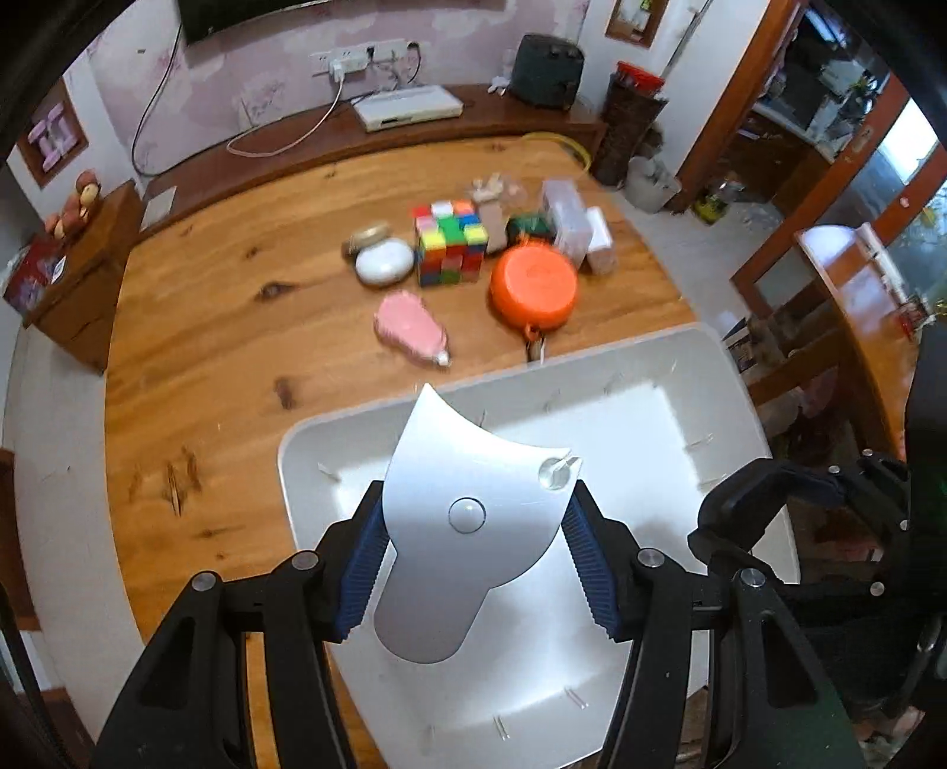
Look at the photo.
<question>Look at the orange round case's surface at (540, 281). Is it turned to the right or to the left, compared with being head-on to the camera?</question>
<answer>right</answer>
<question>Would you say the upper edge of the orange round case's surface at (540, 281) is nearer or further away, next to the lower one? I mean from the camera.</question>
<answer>further away</answer>
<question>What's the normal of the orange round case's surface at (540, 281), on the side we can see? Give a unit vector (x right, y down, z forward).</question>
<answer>[0.15, -0.18, -0.97]</answer>
